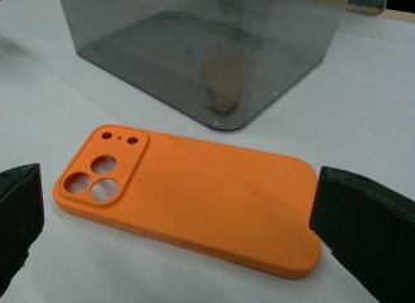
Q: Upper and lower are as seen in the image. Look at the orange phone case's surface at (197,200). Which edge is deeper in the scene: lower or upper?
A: Upper
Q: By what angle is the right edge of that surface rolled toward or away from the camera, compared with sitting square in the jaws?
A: Toward by 5 deg
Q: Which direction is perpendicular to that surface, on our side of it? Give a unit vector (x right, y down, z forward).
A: [0.09, -0.67, -0.74]
